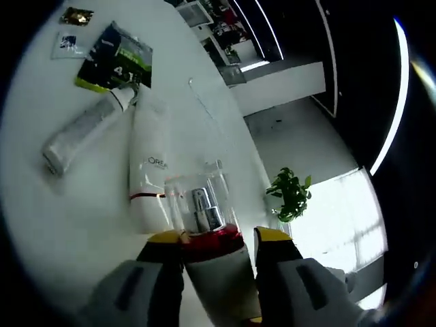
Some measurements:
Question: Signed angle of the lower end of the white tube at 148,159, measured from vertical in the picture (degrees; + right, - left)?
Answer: -2

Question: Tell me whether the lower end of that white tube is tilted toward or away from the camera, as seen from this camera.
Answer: toward the camera

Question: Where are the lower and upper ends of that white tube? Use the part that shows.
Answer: 152,233 and 158,86

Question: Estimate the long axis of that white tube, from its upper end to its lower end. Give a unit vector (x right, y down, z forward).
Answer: (0.21, 0.86, -0.46)

